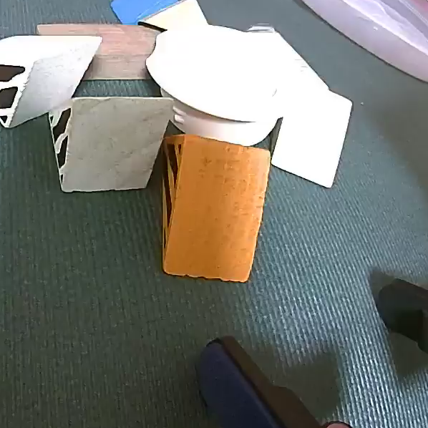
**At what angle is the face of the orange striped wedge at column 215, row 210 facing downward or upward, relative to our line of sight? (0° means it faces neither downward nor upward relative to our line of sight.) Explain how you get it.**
Normal (right, down, forward): (0.33, 0.12, -0.94)
Result: Downward by 7 deg

